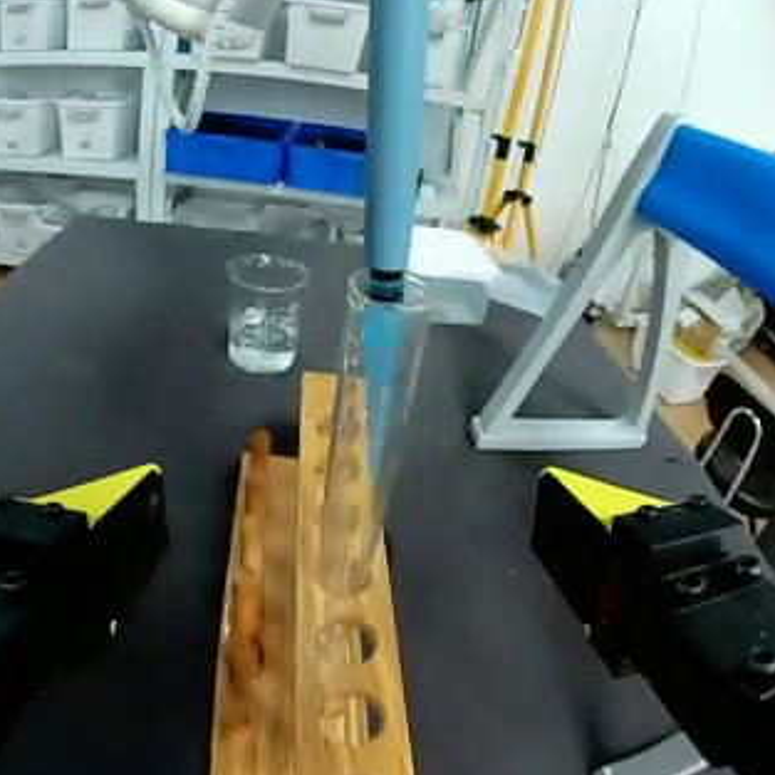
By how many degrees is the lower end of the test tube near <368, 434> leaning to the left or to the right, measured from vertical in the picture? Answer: 11° left
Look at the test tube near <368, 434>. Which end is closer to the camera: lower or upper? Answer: Upper
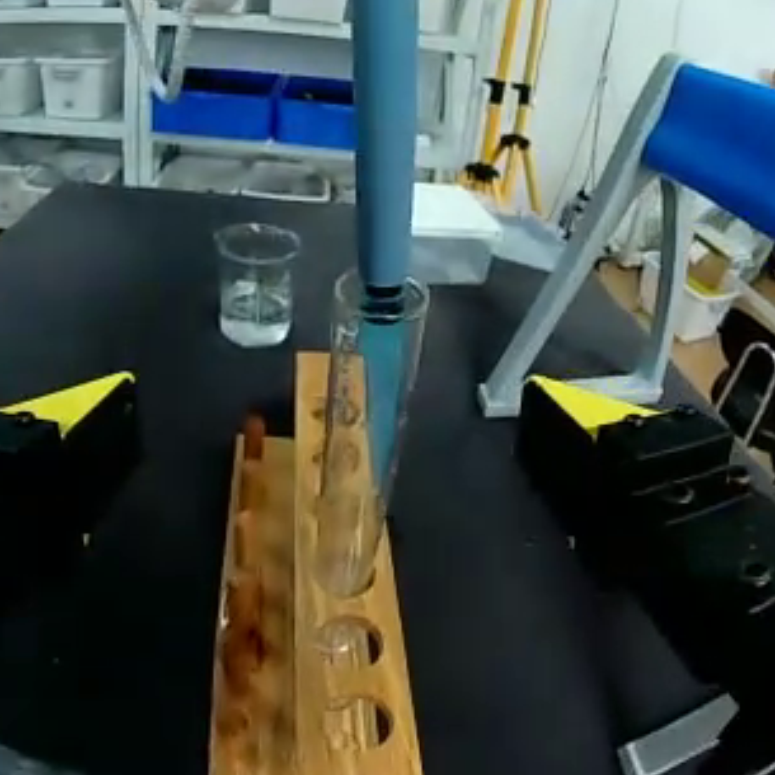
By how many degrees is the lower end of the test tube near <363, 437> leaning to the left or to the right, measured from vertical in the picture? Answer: 8° left
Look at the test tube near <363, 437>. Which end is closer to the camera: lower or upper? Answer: Upper
